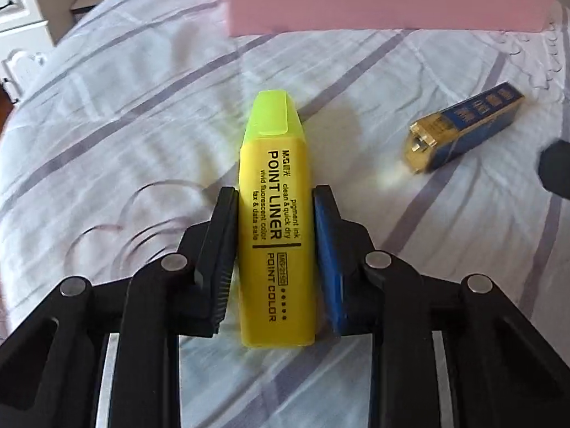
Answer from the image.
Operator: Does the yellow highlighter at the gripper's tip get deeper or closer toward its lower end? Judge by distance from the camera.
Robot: closer
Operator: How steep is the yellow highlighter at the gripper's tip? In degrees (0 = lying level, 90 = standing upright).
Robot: 10°
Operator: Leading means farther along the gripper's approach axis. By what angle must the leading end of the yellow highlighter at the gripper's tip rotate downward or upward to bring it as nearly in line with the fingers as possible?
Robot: turn it 37° downward
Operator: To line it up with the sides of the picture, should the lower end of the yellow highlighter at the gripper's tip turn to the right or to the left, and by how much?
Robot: turn it 3° to the left
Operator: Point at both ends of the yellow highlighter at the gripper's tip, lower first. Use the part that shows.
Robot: x=282, y=346 and x=270, y=90
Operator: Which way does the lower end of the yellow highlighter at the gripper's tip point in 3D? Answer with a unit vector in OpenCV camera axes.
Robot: (0.06, 0.94, -0.33)
